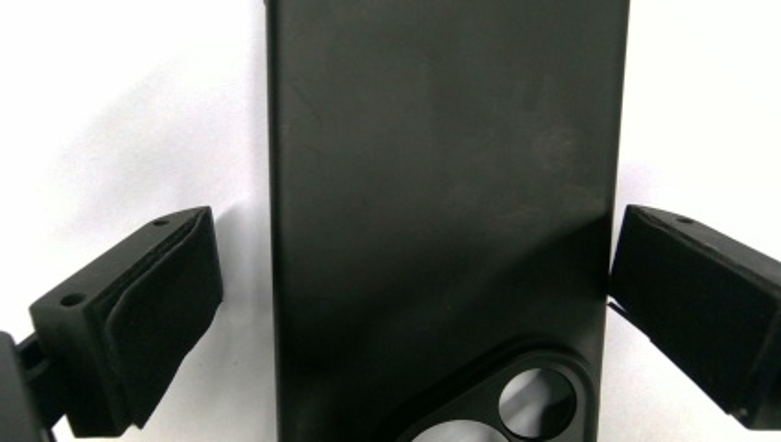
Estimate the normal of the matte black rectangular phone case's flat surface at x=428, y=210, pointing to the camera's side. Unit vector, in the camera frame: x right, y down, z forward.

[0.06, 0.11, -0.99]

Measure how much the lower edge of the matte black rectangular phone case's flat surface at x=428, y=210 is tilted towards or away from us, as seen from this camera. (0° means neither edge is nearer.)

away by 5°

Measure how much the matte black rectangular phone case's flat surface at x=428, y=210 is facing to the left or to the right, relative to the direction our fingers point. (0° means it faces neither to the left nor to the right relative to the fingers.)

right by 4°

